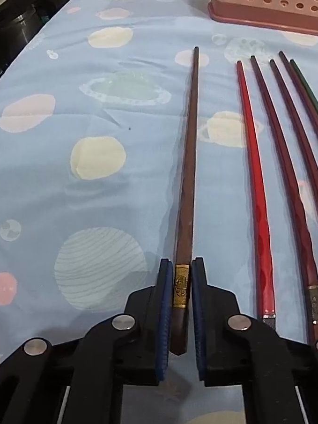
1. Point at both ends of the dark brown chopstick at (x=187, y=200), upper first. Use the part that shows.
(x=196, y=46) and (x=177, y=354)
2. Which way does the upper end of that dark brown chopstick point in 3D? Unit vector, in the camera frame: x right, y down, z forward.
x=0.10, y=-0.85, z=0.52
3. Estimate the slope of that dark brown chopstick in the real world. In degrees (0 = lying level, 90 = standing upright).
5 degrees.
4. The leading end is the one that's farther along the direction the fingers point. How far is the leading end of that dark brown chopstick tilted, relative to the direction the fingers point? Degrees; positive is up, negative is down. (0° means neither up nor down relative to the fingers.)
39
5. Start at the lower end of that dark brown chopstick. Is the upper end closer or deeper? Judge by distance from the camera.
Deeper.
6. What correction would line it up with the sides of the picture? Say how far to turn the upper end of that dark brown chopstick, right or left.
Turn it 4 degrees left.
